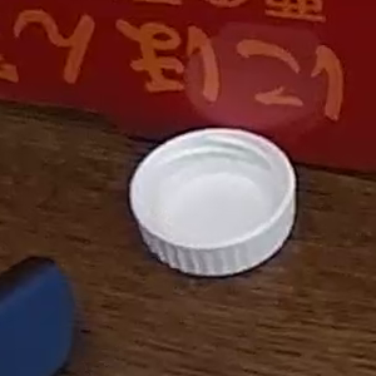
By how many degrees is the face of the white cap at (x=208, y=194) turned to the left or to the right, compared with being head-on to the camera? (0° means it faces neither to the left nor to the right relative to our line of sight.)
12 deg to the left.
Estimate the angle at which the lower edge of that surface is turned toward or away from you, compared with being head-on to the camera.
41 deg toward me.
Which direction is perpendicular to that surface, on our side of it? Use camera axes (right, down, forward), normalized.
(-0.18, -0.65, -0.74)
